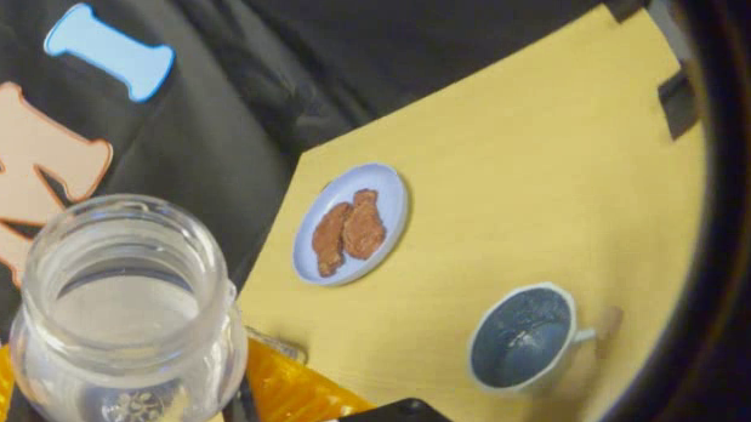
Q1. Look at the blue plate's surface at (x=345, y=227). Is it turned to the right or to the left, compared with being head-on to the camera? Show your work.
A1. Normal (right, down, forward): [-0.59, -0.53, -0.61]
Result: Left

